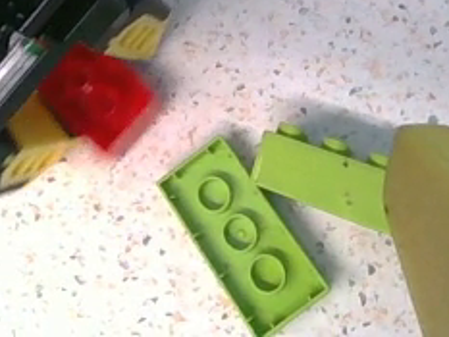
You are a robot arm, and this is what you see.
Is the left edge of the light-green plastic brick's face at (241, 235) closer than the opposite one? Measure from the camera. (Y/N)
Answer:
N
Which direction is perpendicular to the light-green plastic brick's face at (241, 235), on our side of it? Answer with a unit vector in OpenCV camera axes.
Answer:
[-0.20, -0.07, -0.98]
